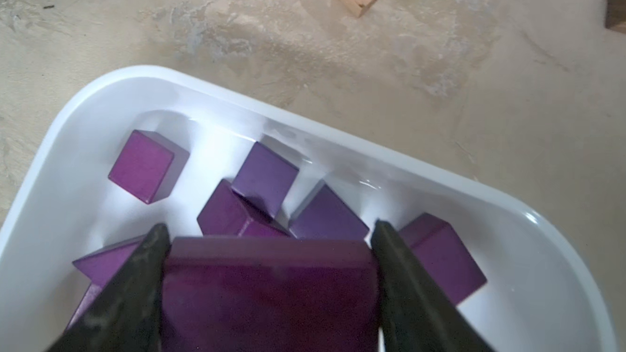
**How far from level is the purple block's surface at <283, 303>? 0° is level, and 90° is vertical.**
13°

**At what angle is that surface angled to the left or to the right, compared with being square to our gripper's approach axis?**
right by 2°

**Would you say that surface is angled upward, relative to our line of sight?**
no

